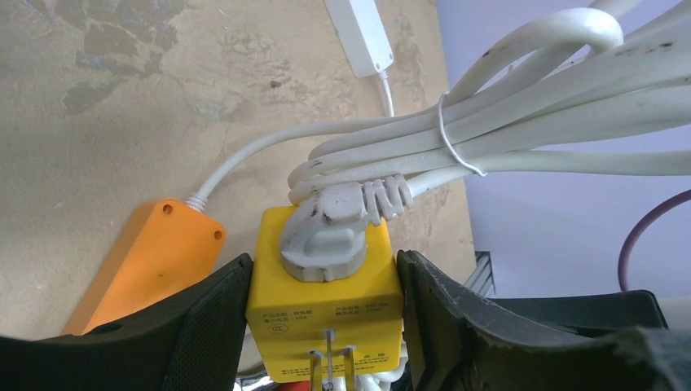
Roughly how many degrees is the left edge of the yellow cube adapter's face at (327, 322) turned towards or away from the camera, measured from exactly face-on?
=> 6° towards
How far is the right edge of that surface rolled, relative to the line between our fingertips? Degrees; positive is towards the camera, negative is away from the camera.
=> -6
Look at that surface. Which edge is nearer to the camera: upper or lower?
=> upper
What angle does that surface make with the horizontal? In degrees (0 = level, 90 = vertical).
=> 54°
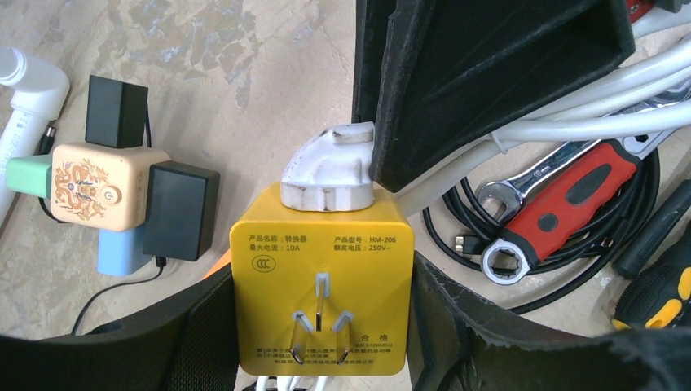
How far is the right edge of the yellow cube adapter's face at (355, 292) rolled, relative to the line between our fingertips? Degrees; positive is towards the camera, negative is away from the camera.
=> -2
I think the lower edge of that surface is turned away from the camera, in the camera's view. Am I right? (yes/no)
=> yes
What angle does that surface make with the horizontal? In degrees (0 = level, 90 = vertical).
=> 24°
